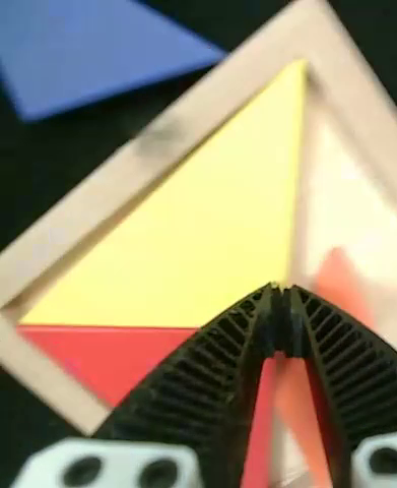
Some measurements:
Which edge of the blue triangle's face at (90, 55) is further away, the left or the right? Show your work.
Normal (right, down, forward): [-0.15, 0.25, -0.96]
Result: left

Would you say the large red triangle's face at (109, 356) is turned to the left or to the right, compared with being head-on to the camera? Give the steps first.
Normal (right, down, forward): [-0.17, 0.33, -0.93]
Result: left

